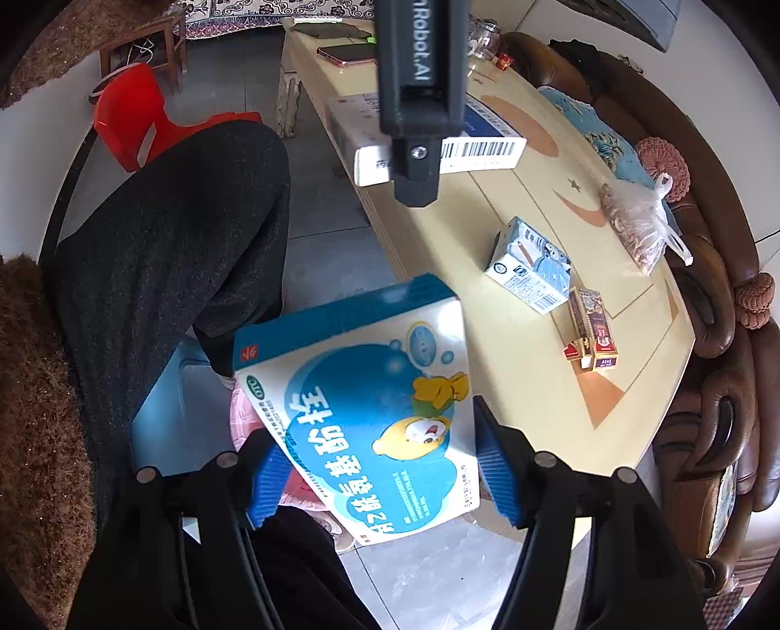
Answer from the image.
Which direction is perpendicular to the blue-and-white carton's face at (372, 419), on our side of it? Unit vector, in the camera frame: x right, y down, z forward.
(0.19, 0.31, -0.93)

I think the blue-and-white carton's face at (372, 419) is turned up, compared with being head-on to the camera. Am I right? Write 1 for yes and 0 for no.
0

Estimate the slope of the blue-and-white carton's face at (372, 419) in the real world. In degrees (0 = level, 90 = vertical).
40 degrees.

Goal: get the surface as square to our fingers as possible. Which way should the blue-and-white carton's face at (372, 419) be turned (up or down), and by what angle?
Turn it 6 degrees up.

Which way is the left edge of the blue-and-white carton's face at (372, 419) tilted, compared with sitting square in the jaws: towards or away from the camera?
Towards.

